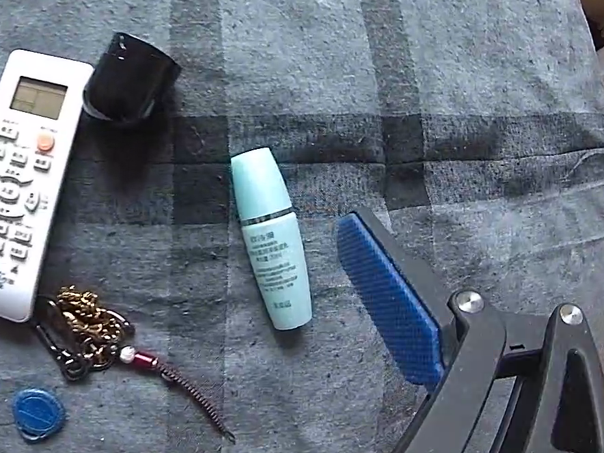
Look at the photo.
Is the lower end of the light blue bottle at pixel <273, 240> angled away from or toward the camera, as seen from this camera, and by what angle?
Away by 4 degrees.

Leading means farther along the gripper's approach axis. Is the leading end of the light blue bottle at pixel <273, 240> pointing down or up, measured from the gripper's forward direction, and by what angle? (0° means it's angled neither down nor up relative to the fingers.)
Up by 55 degrees.

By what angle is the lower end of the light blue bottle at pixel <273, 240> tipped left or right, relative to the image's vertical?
Right by 14 degrees.

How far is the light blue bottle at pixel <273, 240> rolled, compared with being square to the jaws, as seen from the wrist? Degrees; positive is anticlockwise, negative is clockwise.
15

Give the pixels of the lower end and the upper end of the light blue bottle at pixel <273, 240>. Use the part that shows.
<294, 328> and <250, 151>

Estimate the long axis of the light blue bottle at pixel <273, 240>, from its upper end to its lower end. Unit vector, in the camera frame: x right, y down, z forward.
(0.27, 0.96, 0.05)

